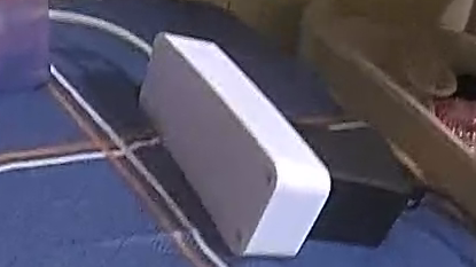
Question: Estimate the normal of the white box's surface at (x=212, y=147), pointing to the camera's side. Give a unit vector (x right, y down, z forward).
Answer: x=-0.81, y=-0.09, z=-0.58

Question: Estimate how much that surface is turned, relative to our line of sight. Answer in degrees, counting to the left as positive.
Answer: 56

